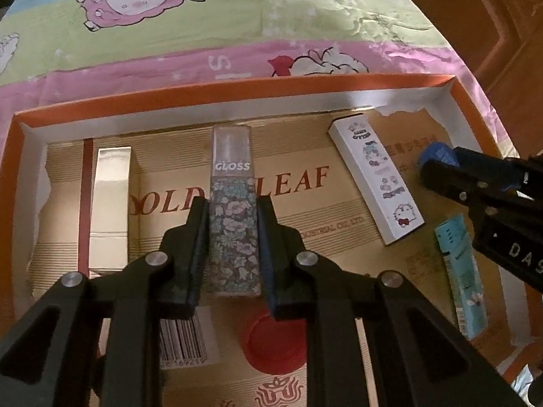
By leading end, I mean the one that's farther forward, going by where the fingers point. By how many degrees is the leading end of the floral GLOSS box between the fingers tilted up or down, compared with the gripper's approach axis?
up by 36°
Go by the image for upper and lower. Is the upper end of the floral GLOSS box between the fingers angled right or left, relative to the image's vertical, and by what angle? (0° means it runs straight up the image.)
left by 2°
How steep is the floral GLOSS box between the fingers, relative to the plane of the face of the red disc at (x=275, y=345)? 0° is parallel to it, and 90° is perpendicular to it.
14°
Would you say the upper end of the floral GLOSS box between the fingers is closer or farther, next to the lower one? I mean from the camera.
farther
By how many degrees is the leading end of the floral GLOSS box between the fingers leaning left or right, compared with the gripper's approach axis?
left by 2°
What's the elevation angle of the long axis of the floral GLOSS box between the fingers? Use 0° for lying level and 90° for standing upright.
5°
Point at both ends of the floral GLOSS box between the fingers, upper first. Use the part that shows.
(x=229, y=125) and (x=235, y=297)
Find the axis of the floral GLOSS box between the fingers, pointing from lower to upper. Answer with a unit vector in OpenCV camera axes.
x=-0.10, y=-0.91, z=0.40
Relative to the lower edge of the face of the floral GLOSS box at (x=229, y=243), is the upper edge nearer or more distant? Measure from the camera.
more distant
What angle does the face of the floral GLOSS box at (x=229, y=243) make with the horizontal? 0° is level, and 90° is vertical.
5°
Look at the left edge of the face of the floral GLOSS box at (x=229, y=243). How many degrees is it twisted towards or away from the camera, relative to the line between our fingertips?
away by 1°
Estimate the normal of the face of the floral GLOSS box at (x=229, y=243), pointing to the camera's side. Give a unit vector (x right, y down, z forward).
x=0.12, y=-0.38, z=-0.92
